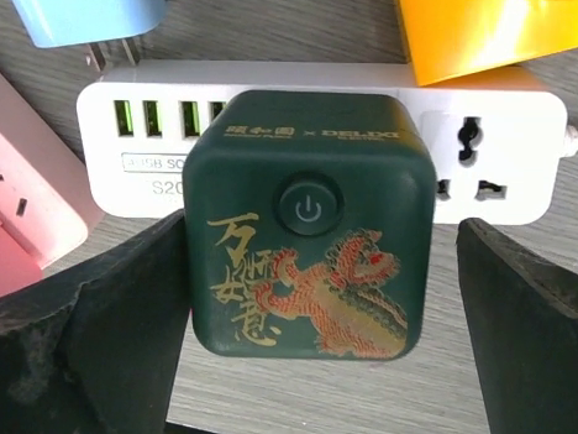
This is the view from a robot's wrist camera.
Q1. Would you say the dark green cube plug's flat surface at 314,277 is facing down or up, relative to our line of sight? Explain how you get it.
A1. Normal (right, down, forward): [-0.08, 0.39, -0.92]
Result: Down.

